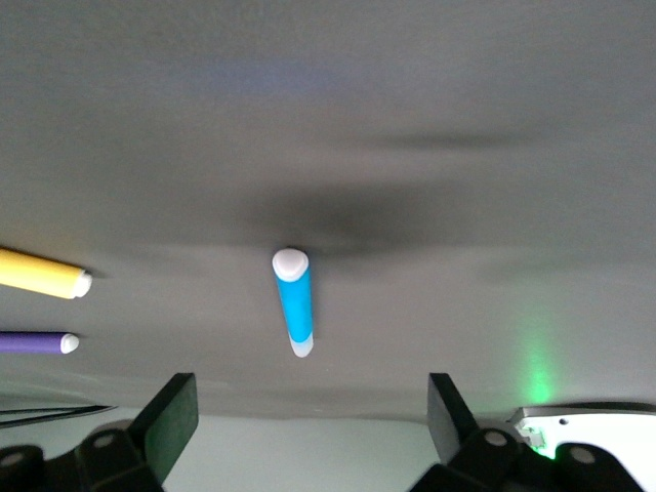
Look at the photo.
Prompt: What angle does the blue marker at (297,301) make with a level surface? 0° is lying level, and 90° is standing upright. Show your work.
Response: Ends: lower (304,357); upper (290,247)
Axis, upper to lower (right, down, forward): (-0.01, 0.55, 0.83)
Up: (-0.04, 0.86, -0.51)
Result: 3°

